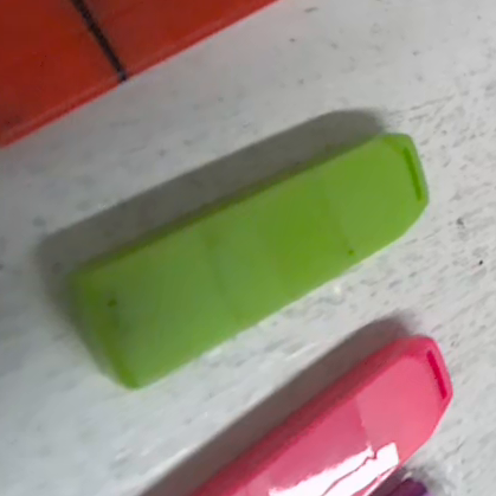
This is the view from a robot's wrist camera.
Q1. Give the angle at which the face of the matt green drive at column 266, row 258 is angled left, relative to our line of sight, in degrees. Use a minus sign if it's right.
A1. -28

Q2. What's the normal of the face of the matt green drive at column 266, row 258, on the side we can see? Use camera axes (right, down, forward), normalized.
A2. (0.45, 0.09, -0.89)

